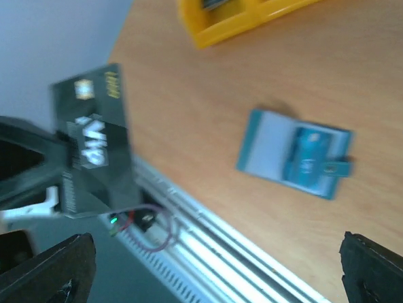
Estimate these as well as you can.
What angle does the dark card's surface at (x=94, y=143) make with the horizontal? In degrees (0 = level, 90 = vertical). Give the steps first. Normal (right, down, forward): x=-0.25, y=-0.02, z=-0.97
Up: x=-0.52, y=-0.11, z=-0.85
Result: 18 degrees
